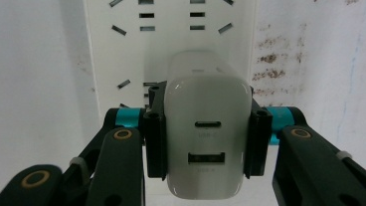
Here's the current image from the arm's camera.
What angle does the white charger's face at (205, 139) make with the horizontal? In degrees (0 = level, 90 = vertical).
2 deg
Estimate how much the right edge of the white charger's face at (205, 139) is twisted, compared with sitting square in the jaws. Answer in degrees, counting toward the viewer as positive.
1
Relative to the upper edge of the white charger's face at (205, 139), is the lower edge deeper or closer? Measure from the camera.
deeper
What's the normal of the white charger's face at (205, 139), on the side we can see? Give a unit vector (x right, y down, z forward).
x=0.02, y=0.36, z=-0.93
